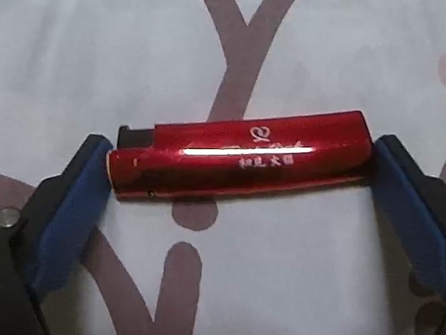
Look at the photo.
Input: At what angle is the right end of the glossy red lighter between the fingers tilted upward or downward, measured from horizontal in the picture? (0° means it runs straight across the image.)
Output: Up by 5 degrees.
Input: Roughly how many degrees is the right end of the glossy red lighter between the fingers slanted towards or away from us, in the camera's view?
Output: Away by 5 degrees.
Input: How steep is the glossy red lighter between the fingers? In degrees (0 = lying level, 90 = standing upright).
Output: 0 degrees.
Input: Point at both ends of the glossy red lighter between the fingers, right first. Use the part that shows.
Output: (371,141) and (107,165)
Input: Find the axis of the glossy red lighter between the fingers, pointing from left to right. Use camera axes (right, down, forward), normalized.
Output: (1.00, -0.08, 0.04)
